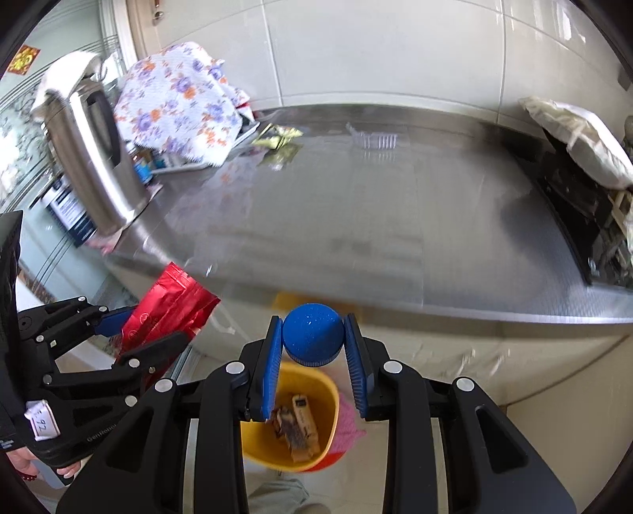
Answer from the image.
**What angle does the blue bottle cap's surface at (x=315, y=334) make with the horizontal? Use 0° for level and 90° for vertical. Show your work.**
Normal (right, down, forward): [0.04, -0.51, -0.86]
Up: [-0.12, -0.66, -0.74]
Result: 14 degrees

